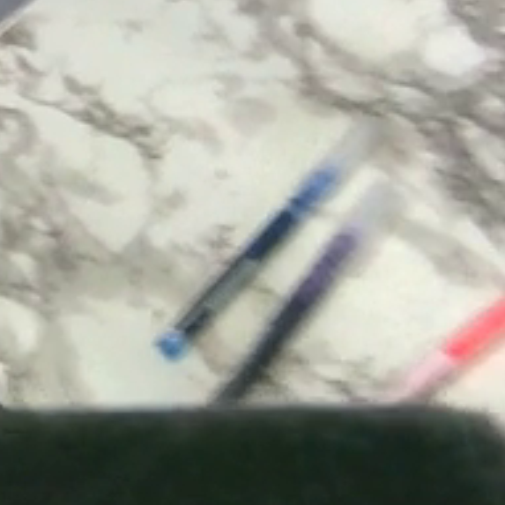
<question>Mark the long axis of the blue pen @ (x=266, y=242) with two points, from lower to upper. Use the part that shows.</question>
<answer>(x=164, y=354) and (x=373, y=124)</answer>
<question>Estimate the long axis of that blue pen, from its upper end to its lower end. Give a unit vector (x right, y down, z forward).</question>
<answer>x=-0.61, y=0.73, z=-0.31</answer>
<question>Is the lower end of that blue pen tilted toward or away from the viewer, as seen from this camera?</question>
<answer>toward the viewer</answer>
